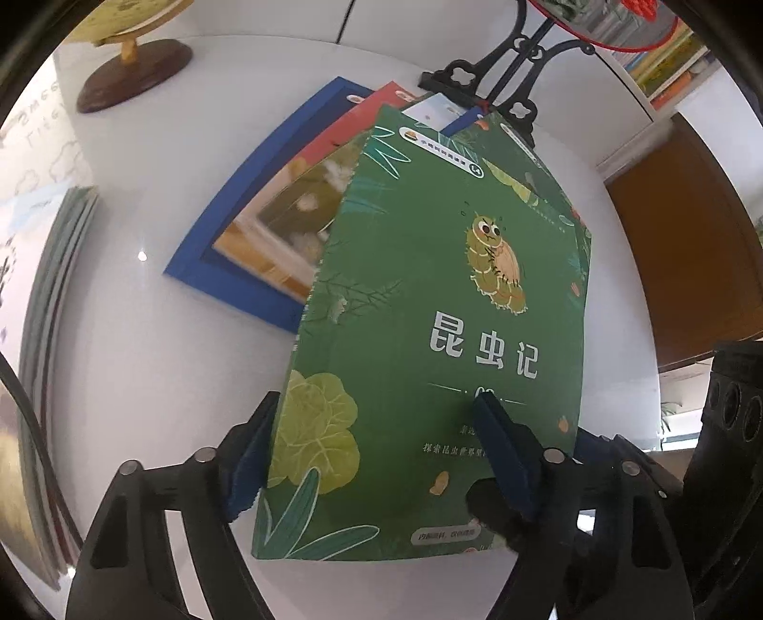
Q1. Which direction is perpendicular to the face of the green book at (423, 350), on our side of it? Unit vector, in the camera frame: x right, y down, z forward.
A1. x=0.36, y=-0.25, z=-0.90

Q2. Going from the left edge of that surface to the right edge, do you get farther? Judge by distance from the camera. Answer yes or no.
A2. Yes.

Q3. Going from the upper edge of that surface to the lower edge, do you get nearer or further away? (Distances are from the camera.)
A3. Nearer.

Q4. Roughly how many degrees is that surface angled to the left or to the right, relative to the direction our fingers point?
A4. Right by 23°.

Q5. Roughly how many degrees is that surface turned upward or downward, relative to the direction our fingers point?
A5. Up by 29°.

